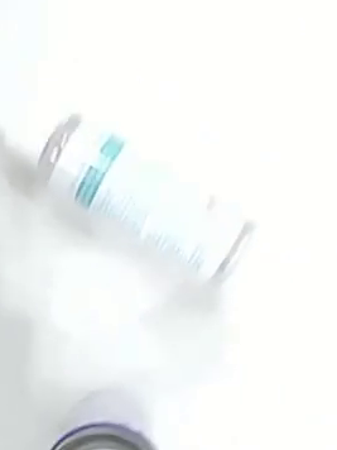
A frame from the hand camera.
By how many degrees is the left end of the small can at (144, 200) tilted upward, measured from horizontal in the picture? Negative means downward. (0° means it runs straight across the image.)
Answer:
31
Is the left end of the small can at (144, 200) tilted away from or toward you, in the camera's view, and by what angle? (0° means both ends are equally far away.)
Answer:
3° away
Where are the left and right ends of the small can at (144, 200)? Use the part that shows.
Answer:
(46, 142) and (239, 256)
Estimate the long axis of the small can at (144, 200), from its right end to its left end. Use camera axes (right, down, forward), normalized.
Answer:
x=-0.86, y=-0.51, z=0.00
